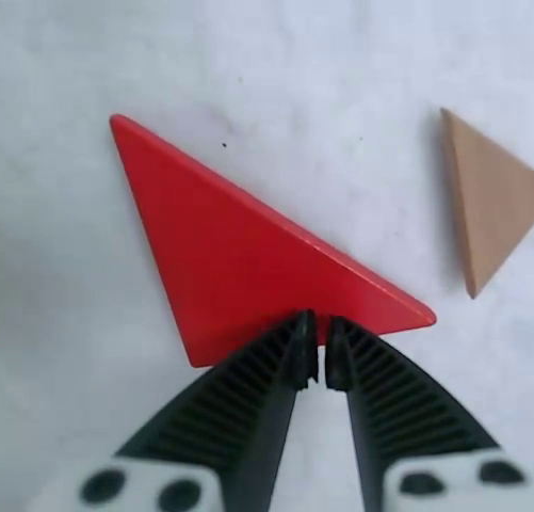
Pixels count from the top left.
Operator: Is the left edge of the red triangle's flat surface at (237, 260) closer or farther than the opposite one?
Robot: Farther
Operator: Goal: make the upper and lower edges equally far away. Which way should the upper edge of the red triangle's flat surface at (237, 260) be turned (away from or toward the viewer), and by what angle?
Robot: Turn it 19 degrees away from the viewer
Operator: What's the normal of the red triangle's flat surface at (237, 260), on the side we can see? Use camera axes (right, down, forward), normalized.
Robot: x=-0.18, y=0.31, z=-0.93
